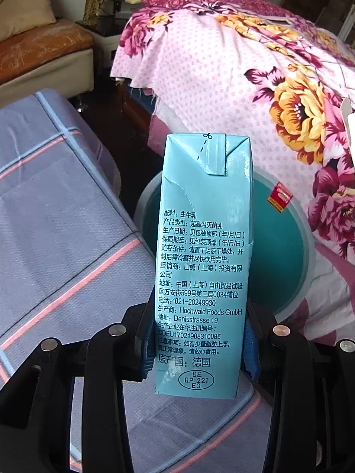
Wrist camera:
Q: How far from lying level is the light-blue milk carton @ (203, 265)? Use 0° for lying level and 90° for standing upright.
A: 20 degrees.
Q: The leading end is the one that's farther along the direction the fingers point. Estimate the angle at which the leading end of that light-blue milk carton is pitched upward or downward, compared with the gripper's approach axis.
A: 69 degrees up.
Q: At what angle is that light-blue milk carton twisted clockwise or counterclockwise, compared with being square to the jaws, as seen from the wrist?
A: 3 degrees CW.
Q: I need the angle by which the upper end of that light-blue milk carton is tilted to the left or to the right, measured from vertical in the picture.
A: 3 degrees right.
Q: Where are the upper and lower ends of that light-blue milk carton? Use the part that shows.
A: (209, 133) and (195, 397)
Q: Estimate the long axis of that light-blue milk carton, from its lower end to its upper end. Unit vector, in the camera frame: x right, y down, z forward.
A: [0.06, -1.00, 0.08]
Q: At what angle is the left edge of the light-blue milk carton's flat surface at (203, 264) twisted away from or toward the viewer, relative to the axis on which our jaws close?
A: 2 degrees away.
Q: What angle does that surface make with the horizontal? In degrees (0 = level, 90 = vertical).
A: 24 degrees.
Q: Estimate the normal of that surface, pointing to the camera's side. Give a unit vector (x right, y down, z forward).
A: [-0.11, -0.08, -0.99]
